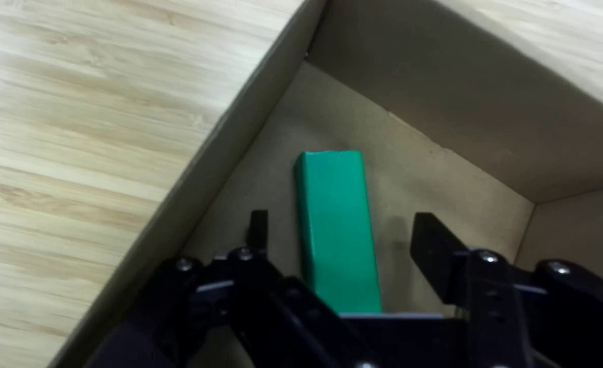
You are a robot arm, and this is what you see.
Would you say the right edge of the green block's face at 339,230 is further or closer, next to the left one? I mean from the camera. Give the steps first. Normal (right, down, forward): [0.15, -0.20, -0.97]
Result: Further.
